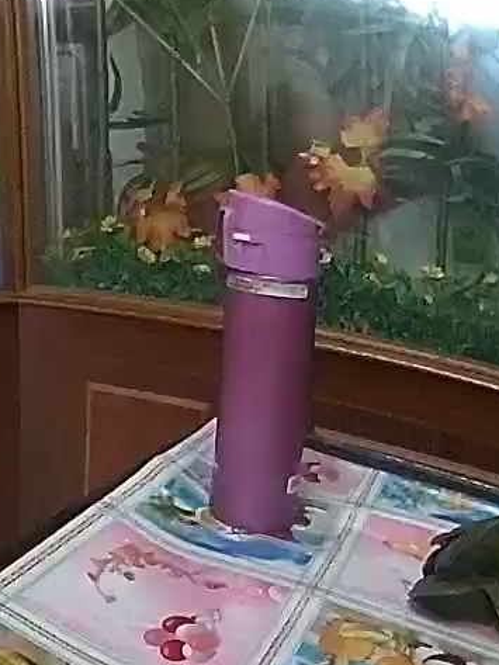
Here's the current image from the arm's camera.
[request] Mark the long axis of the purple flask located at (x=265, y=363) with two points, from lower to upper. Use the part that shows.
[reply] (x=250, y=534) and (x=269, y=193)
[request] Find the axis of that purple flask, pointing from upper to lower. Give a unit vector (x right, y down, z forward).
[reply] (-0.07, 0.98, 0.20)
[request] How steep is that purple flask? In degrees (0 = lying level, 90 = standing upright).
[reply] 85°
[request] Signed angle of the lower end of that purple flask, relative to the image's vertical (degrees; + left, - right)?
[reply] 3
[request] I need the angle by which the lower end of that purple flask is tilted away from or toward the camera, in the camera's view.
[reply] 14° away
